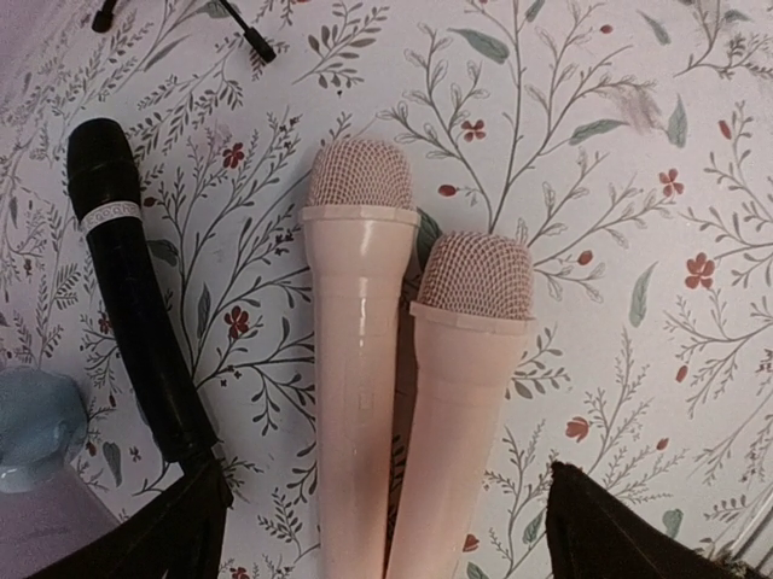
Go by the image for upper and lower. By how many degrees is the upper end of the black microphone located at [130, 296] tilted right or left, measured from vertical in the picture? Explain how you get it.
Ends: upper [91, 120]; lower [197, 462]
Result: 17 degrees left
